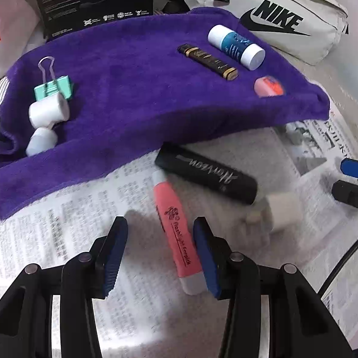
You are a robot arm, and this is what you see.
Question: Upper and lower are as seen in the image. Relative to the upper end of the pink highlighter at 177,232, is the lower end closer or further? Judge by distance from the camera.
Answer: closer

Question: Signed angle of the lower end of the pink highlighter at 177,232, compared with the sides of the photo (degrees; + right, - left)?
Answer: 18

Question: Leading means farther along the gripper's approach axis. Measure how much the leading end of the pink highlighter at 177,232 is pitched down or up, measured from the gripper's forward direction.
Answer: up by 46 deg

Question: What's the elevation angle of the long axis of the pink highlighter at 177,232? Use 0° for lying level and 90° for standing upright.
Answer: 4 deg

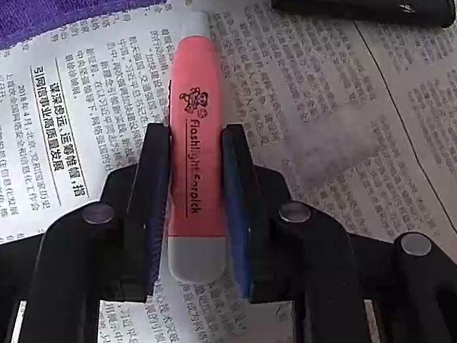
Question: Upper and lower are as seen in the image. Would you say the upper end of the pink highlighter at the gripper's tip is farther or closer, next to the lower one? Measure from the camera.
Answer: farther

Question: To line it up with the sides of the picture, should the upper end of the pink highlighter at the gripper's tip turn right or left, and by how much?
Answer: turn it right by 1 deg

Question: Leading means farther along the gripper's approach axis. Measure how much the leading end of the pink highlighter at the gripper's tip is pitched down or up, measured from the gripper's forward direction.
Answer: up by 50 deg

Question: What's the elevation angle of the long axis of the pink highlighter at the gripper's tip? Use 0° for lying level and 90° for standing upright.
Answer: 3 deg

